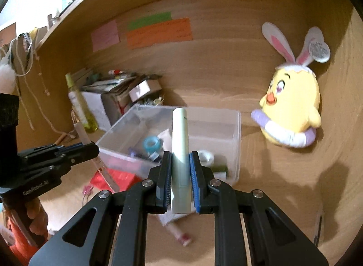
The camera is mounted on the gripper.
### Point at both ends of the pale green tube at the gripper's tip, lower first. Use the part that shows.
(182, 213) and (179, 107)

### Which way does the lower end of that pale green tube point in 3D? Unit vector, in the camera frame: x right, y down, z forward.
(0.03, 0.88, -0.47)

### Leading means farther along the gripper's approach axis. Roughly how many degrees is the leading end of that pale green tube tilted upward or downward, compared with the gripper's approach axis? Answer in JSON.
{"direction": "up", "degrees": 43}

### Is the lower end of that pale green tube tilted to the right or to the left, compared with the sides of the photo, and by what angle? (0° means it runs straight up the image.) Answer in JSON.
{"direction": "right", "degrees": 2}

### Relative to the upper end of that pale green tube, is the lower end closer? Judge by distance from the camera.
yes

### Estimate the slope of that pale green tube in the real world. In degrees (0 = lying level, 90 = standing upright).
22 degrees

